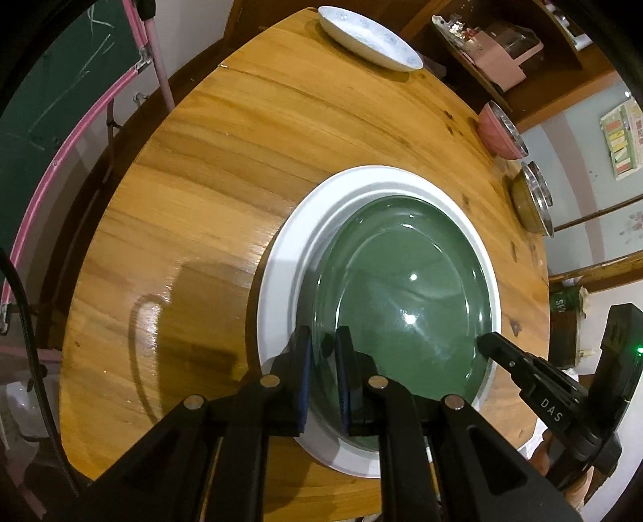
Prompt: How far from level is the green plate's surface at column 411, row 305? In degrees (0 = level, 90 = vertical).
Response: 4 deg.

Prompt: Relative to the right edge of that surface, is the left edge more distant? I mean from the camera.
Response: No.

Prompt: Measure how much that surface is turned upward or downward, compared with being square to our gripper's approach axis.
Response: Upward by 24 deg.

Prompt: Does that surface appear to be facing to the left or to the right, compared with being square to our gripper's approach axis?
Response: To the right.

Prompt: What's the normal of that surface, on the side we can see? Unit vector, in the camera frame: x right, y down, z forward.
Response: (0.37, -0.18, -0.91)

